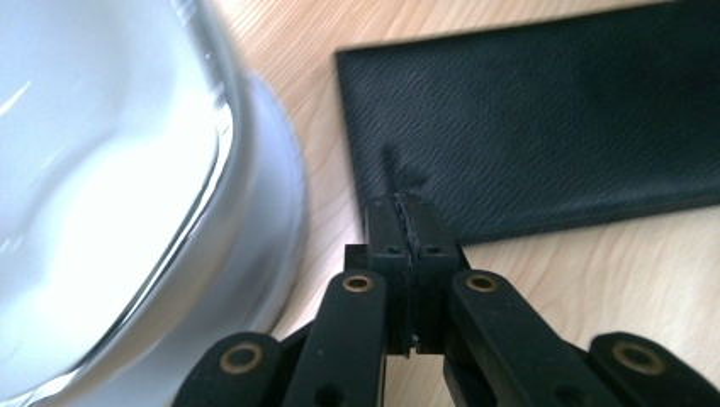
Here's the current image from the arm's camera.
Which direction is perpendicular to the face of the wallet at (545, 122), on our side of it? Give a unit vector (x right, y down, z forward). (-0.03, -0.31, -0.95)
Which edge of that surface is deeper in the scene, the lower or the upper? upper
